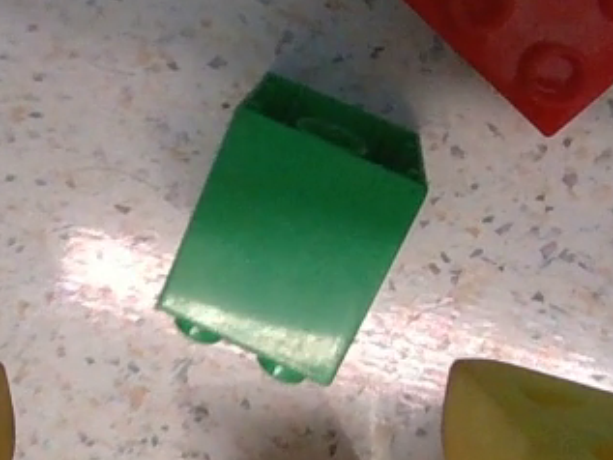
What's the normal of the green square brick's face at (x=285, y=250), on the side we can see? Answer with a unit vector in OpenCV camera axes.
x=-0.12, y=0.35, z=-0.93

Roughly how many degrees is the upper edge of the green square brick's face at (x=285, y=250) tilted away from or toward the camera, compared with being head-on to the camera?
Toward the camera by 22°.

